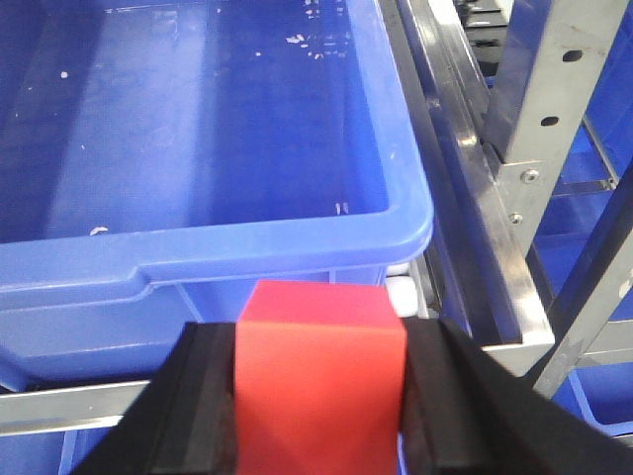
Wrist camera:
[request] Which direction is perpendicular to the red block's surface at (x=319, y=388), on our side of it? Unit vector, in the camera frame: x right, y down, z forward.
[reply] x=0.05, y=0.26, z=-0.96
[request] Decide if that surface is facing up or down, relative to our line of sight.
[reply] Down.
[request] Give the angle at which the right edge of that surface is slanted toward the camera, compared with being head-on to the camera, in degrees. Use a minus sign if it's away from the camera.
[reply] -4
